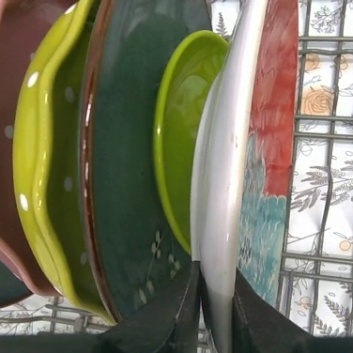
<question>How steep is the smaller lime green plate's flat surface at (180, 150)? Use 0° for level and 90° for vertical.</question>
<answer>77°</answer>
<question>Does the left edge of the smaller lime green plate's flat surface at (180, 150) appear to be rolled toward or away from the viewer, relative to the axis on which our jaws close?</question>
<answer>Toward the viewer</answer>
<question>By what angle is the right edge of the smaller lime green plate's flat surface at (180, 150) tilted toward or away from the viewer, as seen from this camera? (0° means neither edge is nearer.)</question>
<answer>61° away from the viewer</answer>
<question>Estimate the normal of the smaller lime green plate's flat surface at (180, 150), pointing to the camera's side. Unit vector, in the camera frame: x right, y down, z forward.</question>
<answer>(0.87, -0.04, -0.50)</answer>
